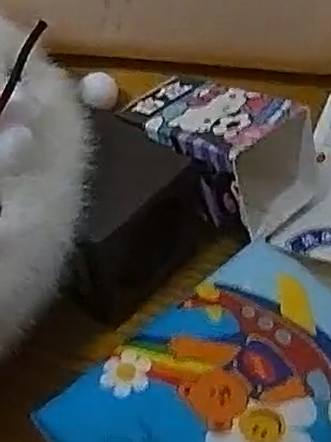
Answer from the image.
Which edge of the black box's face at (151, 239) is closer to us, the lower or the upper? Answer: the upper edge
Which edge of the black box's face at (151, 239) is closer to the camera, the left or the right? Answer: the left edge
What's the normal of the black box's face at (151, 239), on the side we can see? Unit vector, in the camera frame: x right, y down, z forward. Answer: [0.73, 0.45, -0.52]
